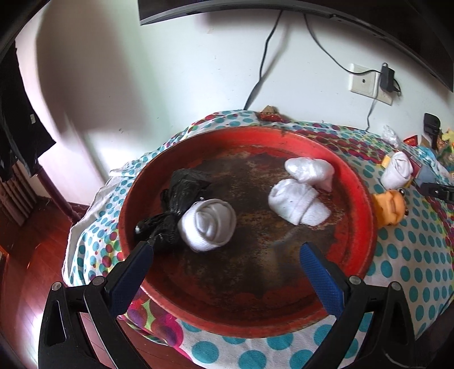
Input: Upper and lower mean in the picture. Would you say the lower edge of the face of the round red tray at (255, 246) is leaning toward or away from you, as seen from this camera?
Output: toward me
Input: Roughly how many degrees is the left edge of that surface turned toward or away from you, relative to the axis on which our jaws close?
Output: 5 degrees away from me
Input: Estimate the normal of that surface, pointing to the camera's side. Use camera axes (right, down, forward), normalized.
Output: (-0.07, -0.74, -0.67)
